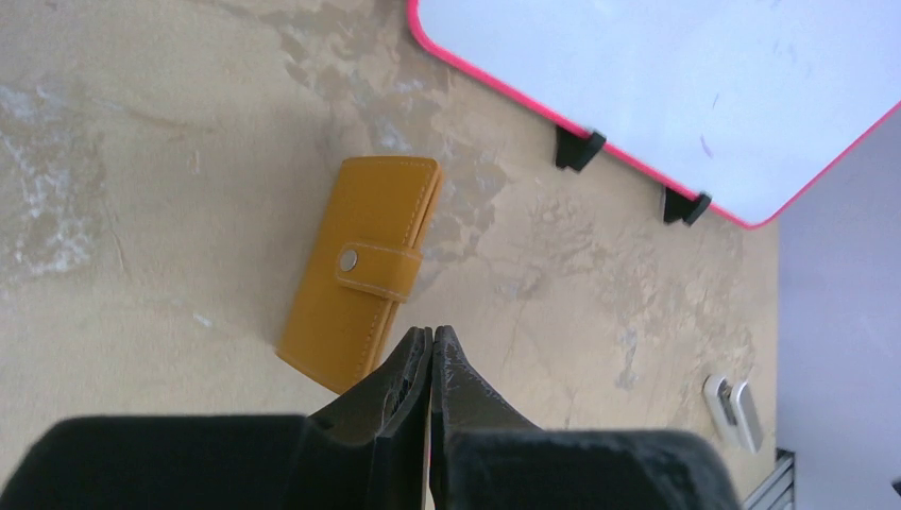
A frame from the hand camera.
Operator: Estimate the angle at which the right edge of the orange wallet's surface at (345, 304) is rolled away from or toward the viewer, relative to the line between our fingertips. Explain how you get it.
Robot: Normal (right, down, forward): (-0.59, -0.32, -0.74)
Line between the fingertips: (1.00, 0.01, -0.01)
Result: 36 degrees toward
